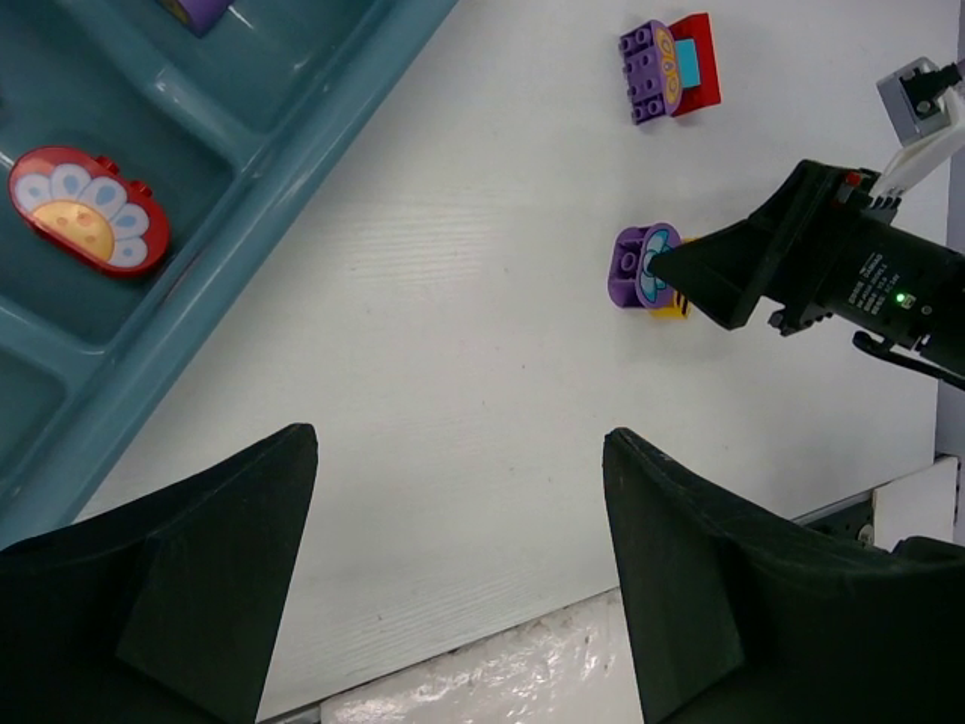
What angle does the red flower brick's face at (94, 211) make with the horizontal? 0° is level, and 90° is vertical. 4 deg
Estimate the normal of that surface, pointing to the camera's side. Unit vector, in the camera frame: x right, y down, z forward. x=0.51, y=0.03, z=-0.86
